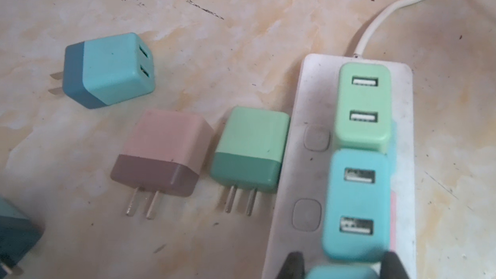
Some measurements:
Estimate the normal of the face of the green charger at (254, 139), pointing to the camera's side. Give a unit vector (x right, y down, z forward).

x=-0.26, y=-0.43, z=-0.86

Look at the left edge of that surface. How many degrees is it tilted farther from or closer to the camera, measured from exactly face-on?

16 degrees farther from the camera

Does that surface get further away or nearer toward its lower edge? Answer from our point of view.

nearer

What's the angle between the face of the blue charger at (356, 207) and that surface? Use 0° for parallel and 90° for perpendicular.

4 degrees

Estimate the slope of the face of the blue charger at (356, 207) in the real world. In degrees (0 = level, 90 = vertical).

0 degrees

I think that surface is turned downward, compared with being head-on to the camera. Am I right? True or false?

false

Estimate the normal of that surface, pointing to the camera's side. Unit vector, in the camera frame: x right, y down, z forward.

x=-0.27, y=-0.37, z=-0.89

